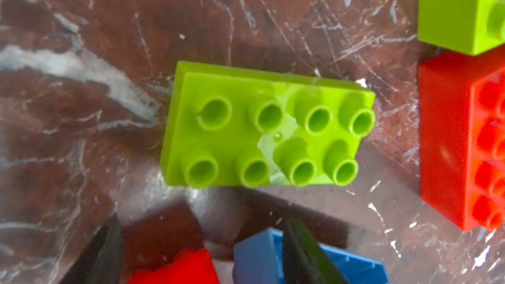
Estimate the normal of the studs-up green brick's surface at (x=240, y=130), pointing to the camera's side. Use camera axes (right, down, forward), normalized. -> [0.45, 0.45, -0.77]
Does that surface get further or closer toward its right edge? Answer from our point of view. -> further
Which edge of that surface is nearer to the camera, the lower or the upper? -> the upper edge
